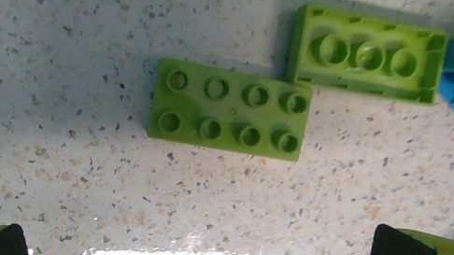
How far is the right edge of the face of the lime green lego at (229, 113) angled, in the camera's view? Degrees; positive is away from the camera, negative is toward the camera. 14
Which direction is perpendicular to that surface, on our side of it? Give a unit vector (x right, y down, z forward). x=0.24, y=0.11, z=-0.97
